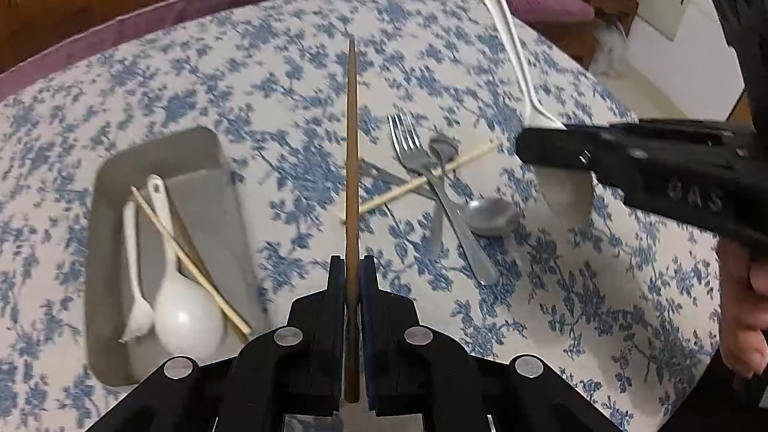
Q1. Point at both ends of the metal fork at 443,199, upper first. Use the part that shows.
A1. 388,115 and 494,284

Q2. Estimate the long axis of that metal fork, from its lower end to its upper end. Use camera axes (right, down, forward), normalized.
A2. (-0.39, -0.78, 0.49)

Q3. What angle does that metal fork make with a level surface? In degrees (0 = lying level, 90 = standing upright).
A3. 0 deg

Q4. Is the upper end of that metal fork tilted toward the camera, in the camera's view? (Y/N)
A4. N

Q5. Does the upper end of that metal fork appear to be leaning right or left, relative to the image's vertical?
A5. left

